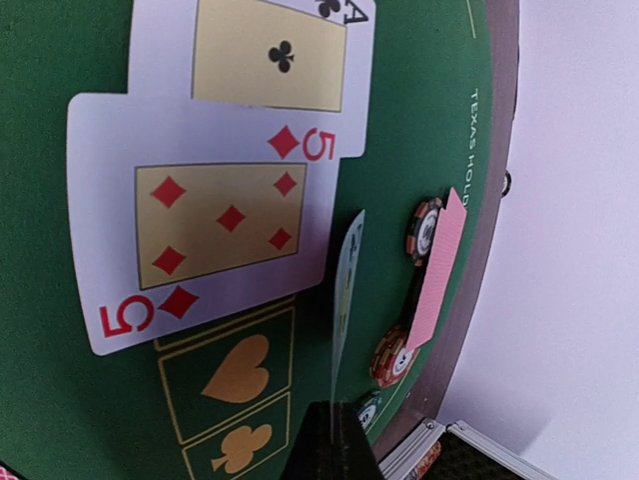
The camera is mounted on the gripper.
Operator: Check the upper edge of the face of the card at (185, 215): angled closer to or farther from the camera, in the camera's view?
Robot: closer
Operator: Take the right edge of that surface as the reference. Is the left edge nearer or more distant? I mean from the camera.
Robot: nearer
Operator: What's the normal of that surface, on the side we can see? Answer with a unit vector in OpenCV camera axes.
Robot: x=0.72, y=0.28, z=-0.63
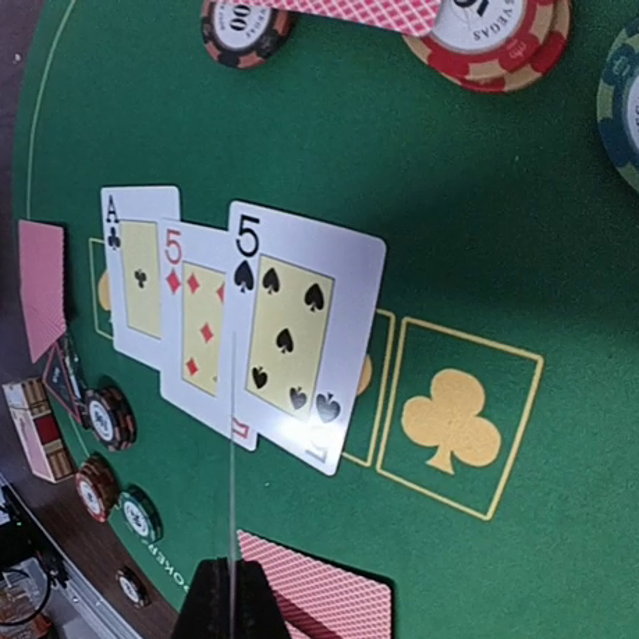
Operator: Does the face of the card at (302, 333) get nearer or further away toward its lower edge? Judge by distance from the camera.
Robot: further away
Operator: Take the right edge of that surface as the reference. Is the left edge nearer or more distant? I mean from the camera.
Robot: more distant
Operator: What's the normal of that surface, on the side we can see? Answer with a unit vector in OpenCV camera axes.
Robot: x=-0.57, y=0.23, z=-0.79
